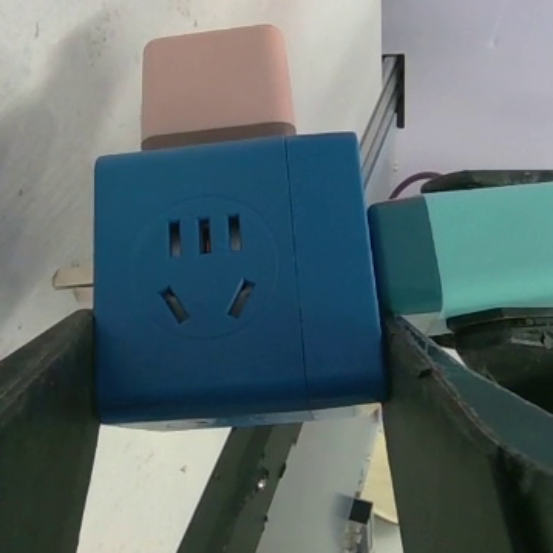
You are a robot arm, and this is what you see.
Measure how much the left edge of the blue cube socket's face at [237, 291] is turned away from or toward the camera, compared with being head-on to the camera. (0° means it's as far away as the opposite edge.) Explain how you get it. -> Normal (right, down, forward): x=-0.03, y=-0.29, z=-0.96
Result: 5° away
